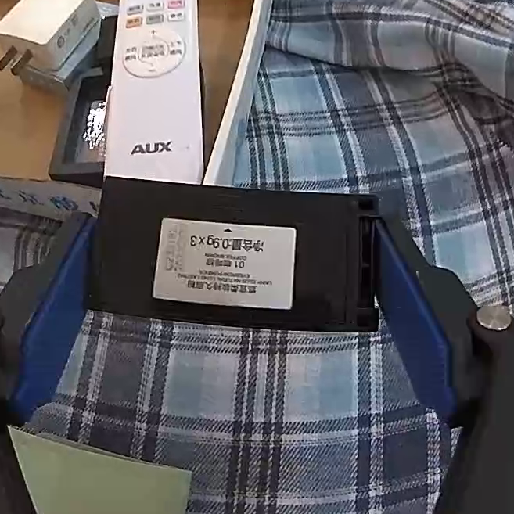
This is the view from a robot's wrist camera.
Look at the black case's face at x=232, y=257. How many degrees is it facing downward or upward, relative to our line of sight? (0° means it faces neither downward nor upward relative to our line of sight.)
8° up
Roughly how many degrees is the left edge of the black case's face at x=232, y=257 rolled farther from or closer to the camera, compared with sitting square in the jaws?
3° farther
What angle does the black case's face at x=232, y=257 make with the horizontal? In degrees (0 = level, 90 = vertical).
17°
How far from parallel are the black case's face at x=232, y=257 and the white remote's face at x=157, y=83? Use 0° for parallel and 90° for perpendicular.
7°
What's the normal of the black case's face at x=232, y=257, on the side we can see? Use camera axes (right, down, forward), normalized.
x=0.01, y=-0.14, z=-0.99
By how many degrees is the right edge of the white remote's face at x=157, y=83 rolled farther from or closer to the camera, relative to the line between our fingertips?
6° closer
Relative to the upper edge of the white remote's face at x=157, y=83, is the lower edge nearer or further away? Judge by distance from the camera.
Nearer
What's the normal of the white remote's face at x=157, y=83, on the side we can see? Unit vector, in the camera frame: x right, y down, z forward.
x=-0.04, y=-0.26, z=-0.96
